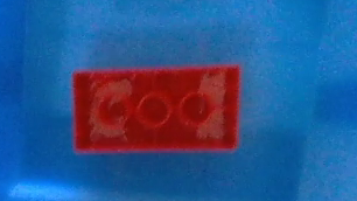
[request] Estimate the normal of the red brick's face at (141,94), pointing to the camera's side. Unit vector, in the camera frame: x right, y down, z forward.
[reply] (0.04, 0.07, -1.00)
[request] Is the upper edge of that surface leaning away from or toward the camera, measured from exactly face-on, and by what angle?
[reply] Toward the camera by 3°.
